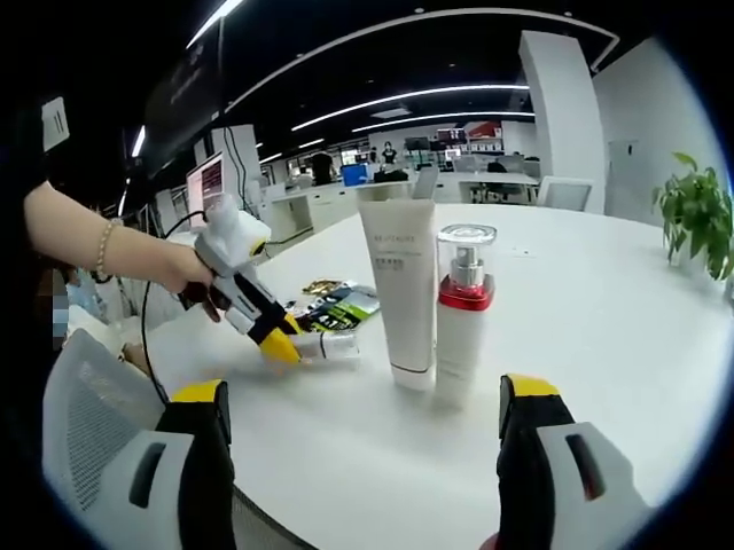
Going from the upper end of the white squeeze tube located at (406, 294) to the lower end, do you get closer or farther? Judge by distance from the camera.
farther

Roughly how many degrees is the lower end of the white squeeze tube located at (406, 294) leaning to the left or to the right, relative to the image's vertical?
right by 5 degrees

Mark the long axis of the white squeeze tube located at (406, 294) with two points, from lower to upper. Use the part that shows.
(413, 391) and (395, 197)

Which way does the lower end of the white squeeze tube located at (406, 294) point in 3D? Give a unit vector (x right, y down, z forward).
(0.15, 0.91, 0.38)

